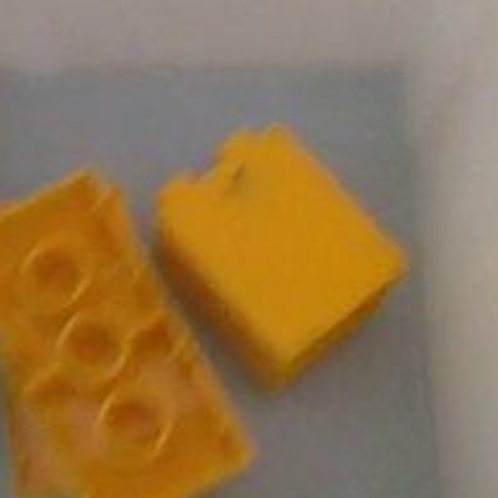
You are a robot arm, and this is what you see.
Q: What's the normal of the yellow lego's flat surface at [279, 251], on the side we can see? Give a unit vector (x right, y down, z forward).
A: x=0.10, y=-0.36, z=-0.93
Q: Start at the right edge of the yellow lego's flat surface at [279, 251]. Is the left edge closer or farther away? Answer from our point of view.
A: Closer.
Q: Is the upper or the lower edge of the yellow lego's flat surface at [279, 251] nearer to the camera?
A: The lower edge.
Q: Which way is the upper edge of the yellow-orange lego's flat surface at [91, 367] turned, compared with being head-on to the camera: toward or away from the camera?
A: Away from the camera.
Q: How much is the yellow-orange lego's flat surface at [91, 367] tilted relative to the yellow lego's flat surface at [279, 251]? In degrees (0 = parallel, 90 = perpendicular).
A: 2 deg.
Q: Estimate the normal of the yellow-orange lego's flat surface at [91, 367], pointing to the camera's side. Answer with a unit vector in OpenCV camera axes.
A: x=0.07, y=-0.35, z=-0.93
